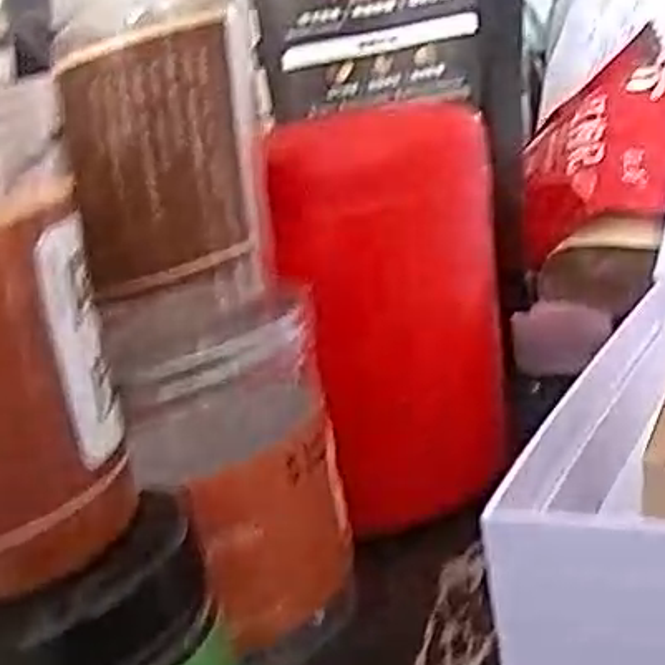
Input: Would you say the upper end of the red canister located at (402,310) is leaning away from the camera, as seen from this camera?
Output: no
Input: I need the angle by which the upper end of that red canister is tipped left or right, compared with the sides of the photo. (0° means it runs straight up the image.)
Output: 9 degrees left
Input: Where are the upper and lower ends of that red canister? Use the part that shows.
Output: (375,103) and (440,519)
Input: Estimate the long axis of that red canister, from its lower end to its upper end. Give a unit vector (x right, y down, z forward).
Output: [-0.22, -0.94, -0.26]
